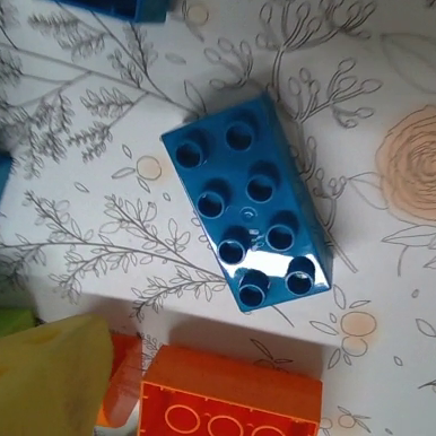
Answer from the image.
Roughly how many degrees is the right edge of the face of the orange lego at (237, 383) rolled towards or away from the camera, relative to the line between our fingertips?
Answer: 11 degrees away from the camera
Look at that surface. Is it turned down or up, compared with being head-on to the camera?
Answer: Up
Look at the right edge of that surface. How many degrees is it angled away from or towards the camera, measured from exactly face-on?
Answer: 11 degrees away from the camera
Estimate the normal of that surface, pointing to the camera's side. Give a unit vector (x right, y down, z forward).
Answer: (0.13, -0.92, -0.37)
